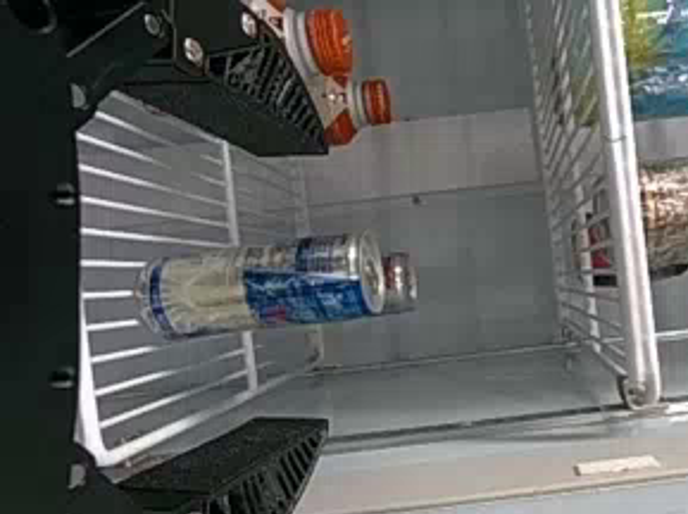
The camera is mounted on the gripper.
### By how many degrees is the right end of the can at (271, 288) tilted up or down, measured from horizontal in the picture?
9° up

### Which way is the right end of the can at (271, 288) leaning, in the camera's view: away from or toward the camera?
toward

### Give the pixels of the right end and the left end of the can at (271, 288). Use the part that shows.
(383, 270) and (139, 308)

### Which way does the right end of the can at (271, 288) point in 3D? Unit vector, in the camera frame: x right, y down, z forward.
[0.95, -0.16, -0.28]

